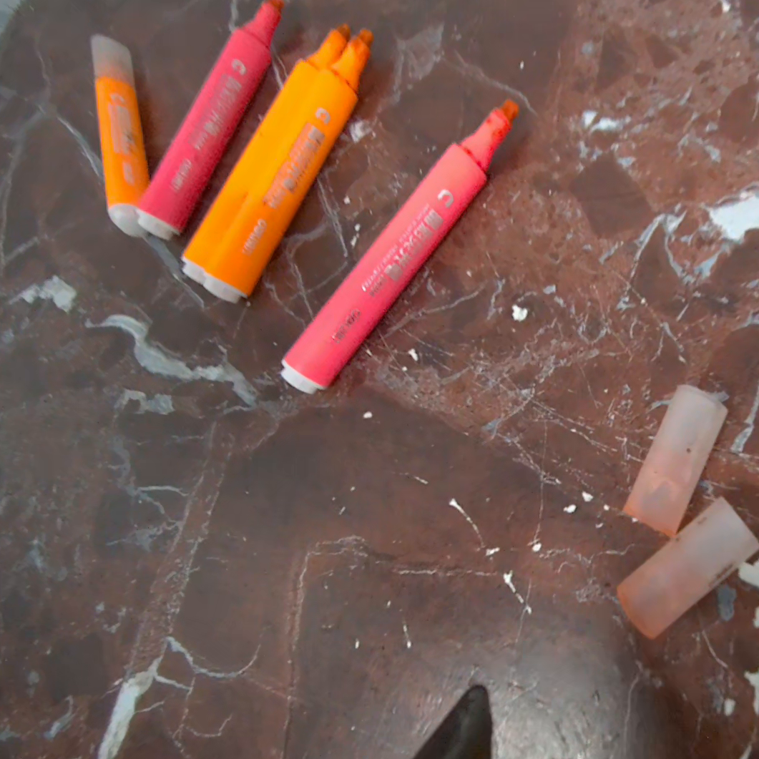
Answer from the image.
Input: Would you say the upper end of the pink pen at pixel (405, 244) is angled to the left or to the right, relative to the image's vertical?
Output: Right
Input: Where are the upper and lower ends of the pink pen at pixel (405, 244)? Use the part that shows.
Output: (514, 102) and (296, 387)
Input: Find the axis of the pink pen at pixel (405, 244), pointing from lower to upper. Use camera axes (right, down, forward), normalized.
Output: x=0.58, y=-0.79, z=-0.19
